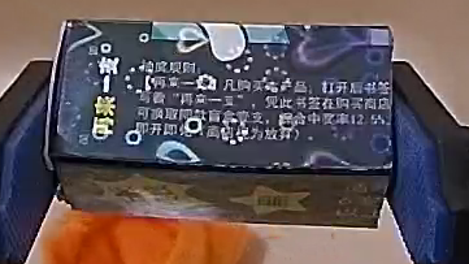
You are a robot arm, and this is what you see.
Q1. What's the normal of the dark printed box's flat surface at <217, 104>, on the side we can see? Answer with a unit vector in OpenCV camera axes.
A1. [-0.01, -0.43, -0.90]

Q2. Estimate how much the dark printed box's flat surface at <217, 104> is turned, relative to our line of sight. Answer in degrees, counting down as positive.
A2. -27

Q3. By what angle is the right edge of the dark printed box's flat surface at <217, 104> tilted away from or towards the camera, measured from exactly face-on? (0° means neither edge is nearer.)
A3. 1° towards

